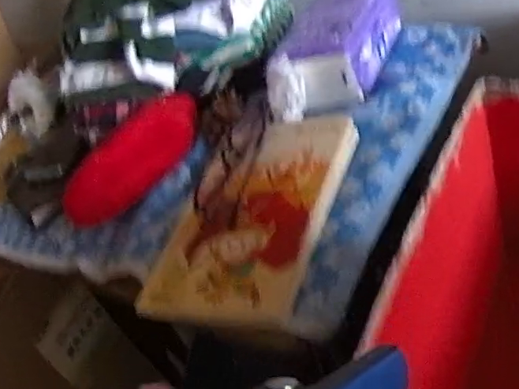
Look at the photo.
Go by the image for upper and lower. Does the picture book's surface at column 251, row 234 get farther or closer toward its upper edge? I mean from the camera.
farther
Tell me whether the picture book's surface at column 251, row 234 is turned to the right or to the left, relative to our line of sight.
left
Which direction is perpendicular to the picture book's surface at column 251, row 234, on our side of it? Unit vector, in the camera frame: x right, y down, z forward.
x=-0.40, y=-0.68, z=-0.61
